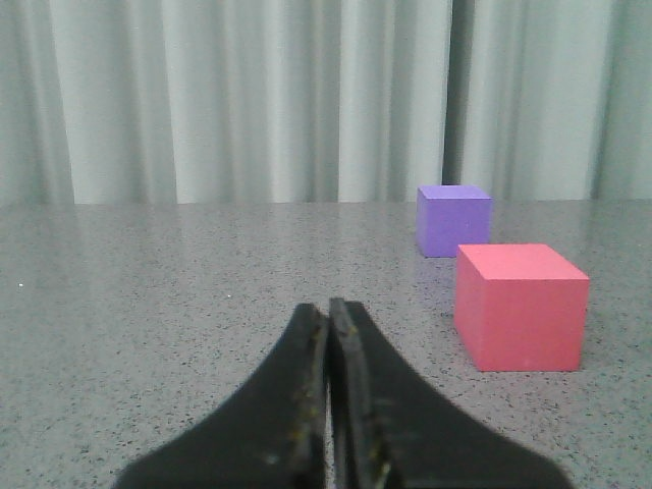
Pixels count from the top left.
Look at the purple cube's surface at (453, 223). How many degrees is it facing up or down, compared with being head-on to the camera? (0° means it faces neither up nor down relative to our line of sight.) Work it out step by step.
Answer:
Normal (right, down, forward): (-0.02, 0.34, -0.94)
Result: 18 degrees down
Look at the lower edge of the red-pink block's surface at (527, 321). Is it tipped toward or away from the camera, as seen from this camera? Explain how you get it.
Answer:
Normal (right, down, forward): (-0.02, 0.33, -0.94)
Result: Away
